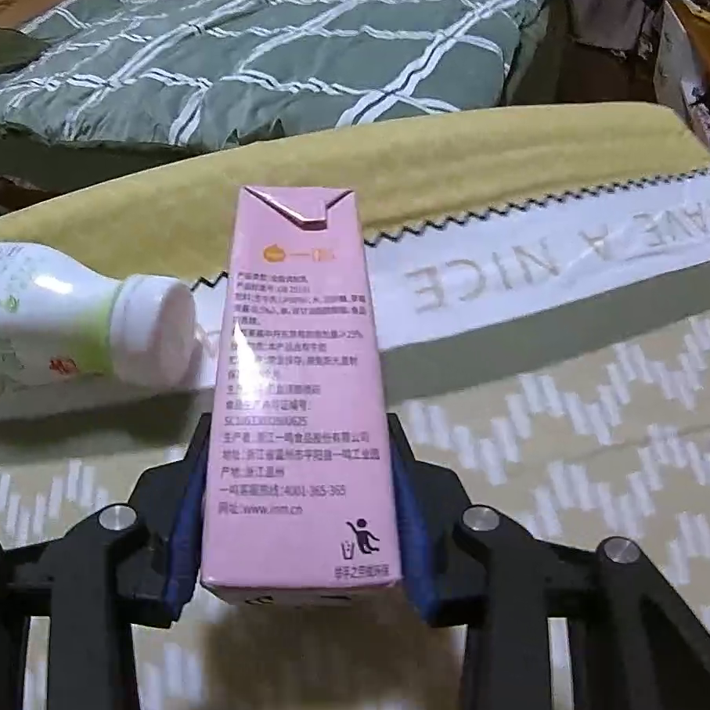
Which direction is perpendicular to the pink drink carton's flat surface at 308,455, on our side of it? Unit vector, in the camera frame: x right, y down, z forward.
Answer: [0.10, -0.61, -0.79]
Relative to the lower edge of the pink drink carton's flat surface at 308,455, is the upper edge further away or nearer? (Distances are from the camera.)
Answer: further away
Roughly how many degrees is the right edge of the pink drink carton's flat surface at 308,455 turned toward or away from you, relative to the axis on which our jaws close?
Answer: 0°
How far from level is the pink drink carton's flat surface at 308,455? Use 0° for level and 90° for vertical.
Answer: 11°
